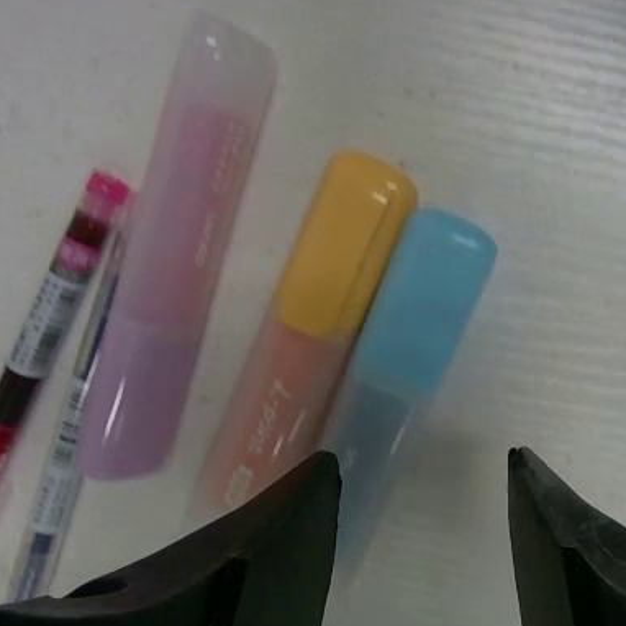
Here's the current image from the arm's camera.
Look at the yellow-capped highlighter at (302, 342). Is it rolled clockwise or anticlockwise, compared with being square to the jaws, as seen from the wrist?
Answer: Clockwise
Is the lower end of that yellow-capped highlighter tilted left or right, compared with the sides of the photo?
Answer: Left
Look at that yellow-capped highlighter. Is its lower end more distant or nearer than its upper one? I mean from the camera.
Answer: More distant
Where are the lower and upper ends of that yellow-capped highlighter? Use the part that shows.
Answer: (218, 526) and (386, 163)
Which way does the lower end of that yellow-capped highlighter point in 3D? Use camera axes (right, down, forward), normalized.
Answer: x=-0.40, y=0.86, z=0.33
